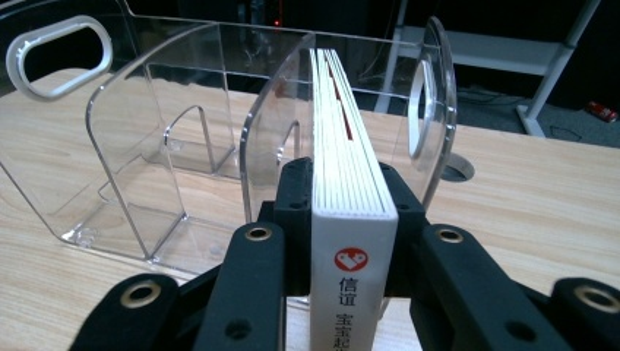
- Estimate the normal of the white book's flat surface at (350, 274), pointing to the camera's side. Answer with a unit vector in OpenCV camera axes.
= x=0.00, y=0.43, z=-0.90
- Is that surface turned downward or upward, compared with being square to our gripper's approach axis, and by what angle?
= 8 degrees downward
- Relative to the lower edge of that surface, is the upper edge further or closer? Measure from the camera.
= closer
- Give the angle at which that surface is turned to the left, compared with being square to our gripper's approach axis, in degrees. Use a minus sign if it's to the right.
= 0
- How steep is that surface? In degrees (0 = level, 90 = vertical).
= 74 degrees
